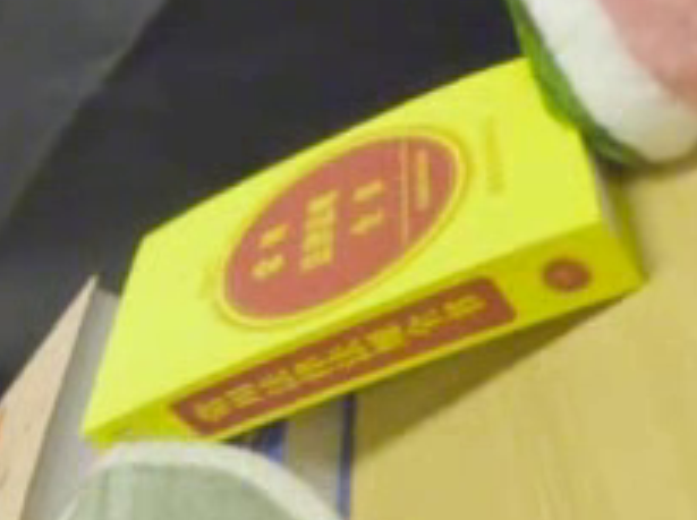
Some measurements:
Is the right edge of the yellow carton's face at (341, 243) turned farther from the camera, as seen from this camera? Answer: No.
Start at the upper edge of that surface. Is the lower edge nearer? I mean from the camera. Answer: Yes.
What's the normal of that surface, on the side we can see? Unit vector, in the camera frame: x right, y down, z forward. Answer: (-0.56, -0.65, -0.52)
